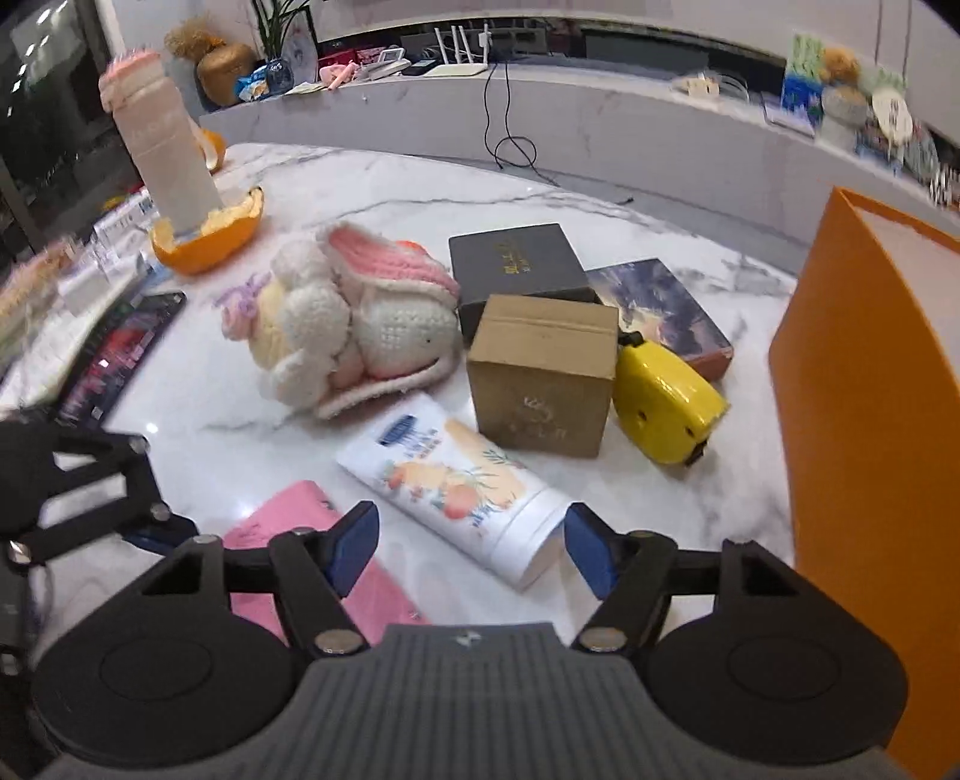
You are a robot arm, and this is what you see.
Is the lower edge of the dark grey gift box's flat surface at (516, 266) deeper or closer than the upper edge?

closer

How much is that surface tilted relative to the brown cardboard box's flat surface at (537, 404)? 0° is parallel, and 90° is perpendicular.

86 degrees

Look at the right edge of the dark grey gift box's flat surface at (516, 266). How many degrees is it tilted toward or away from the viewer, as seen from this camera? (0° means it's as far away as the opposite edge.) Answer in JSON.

{"direction": "toward", "degrees": 5}

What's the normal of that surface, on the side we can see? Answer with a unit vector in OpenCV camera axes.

(-0.11, -0.63, -0.77)

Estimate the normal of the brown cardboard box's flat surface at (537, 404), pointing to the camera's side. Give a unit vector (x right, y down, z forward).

(-0.24, 0.73, -0.64)

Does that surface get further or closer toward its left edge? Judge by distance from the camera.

further

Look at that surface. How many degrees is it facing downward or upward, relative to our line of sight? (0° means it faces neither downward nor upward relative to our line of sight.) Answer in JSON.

{"direction": "down", "degrees": 49}

